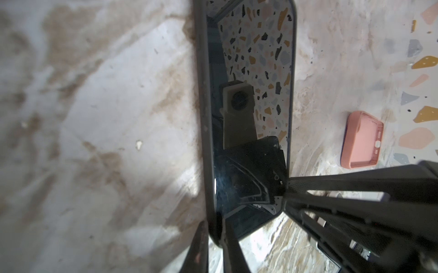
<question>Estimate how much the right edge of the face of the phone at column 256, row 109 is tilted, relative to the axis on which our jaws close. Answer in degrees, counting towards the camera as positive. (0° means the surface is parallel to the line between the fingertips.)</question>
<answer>-26</answer>
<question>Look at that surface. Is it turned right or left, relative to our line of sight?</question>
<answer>right</answer>
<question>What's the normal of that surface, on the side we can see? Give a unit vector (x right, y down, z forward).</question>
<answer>(0.46, 0.11, -0.88)</answer>
